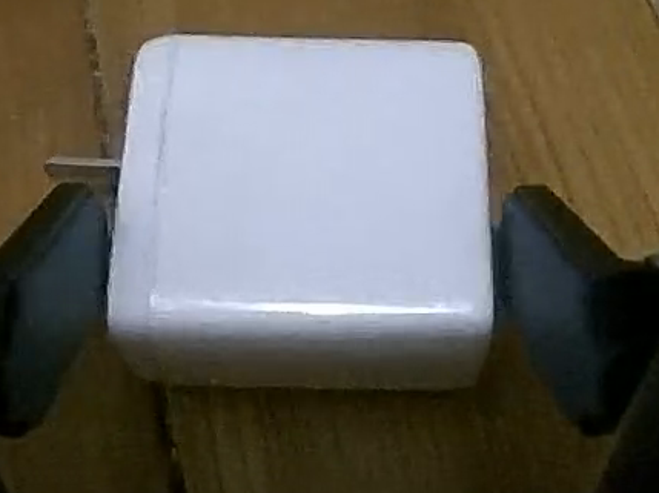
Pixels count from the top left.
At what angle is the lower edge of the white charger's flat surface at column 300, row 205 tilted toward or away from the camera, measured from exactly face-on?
28 degrees toward the camera
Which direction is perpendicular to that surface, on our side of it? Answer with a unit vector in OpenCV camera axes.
x=0.02, y=-0.43, z=-0.90
